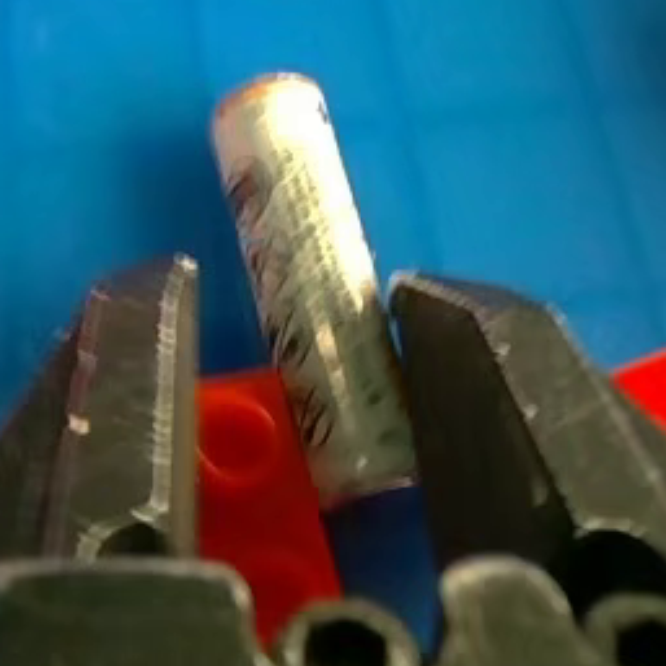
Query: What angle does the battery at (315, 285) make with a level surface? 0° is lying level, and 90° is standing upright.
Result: 0 degrees.
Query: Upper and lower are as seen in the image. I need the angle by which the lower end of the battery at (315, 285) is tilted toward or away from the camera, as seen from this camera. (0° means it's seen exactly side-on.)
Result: 22 degrees toward the camera.
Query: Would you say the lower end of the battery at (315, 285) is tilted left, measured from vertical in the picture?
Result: No.
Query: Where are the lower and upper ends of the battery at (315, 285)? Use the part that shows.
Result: (374, 493) and (256, 79)
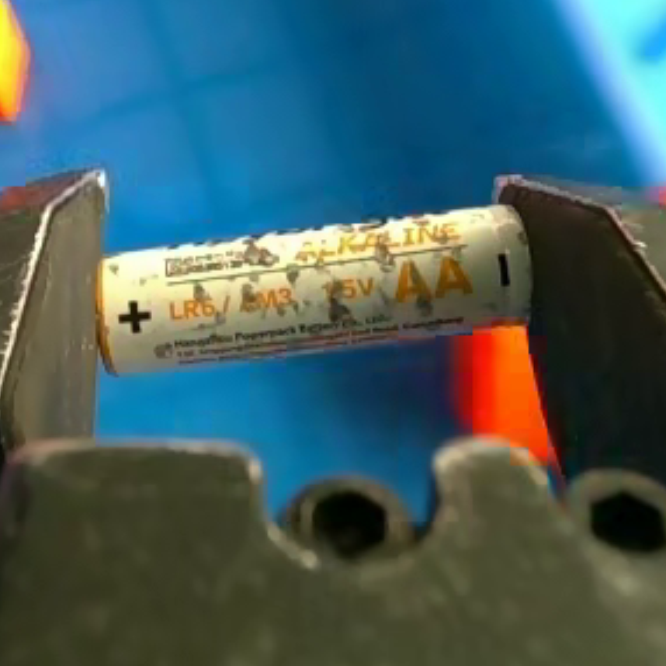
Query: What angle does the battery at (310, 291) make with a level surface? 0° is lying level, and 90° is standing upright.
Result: 4 degrees.
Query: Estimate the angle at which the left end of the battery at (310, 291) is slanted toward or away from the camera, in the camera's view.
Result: 2 degrees toward the camera.
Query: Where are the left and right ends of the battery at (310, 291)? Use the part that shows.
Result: (97, 323) and (529, 258)
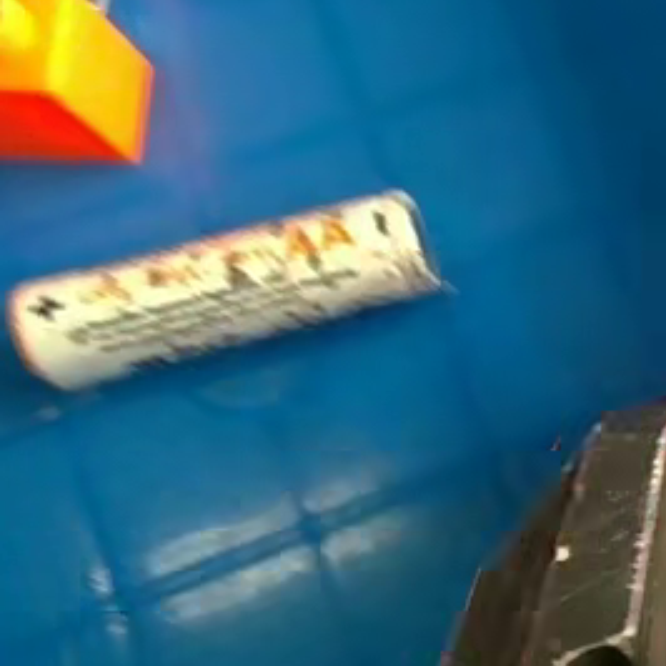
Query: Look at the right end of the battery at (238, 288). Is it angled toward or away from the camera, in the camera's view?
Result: Toward the camera.
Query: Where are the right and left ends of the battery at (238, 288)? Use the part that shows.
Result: (425, 235) and (18, 350)
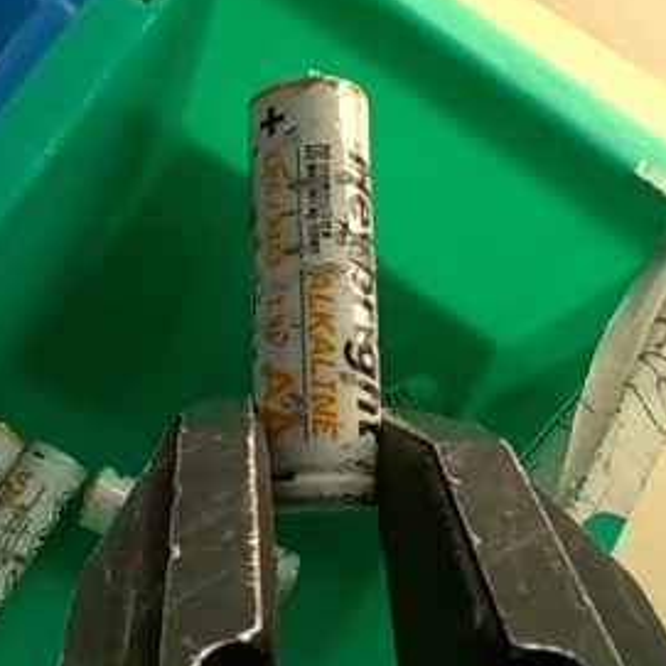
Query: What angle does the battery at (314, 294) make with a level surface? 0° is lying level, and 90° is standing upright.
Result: 5 degrees.
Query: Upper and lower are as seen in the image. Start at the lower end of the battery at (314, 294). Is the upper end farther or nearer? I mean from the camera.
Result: Farther.
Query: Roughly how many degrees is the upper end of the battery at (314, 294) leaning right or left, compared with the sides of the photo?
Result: 1 degree left.
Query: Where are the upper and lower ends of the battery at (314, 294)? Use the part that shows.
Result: (310, 74) and (318, 504)
